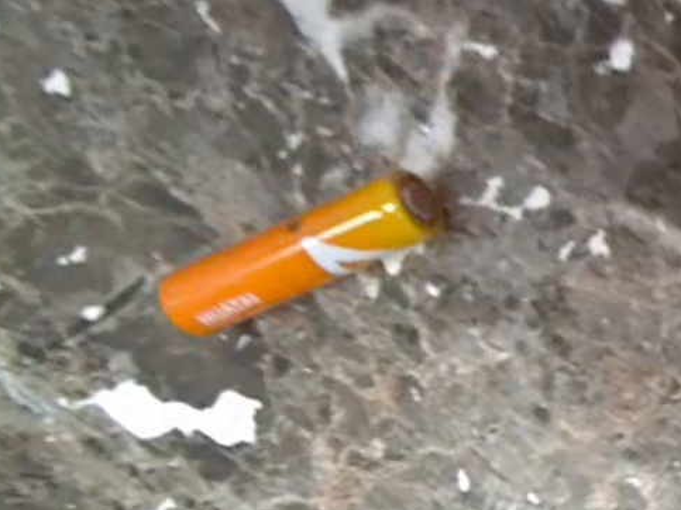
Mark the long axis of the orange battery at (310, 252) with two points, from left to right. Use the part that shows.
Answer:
(167, 315) and (438, 196)
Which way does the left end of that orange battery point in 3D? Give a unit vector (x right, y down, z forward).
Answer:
(-0.72, 0.38, 0.57)
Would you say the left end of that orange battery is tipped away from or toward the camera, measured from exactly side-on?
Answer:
away
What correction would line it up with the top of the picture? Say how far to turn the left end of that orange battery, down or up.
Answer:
turn it 24 degrees up
